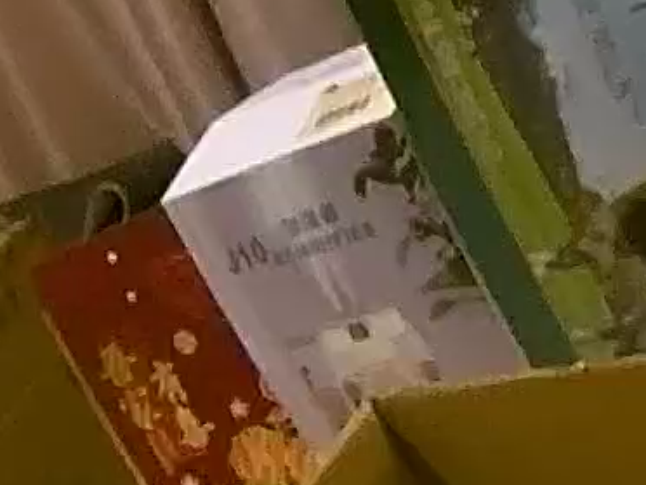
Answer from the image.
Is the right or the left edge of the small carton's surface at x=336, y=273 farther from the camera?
left
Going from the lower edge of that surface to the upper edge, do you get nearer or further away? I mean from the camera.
nearer
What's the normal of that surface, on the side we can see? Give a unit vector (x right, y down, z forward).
[-0.42, 0.50, -0.76]
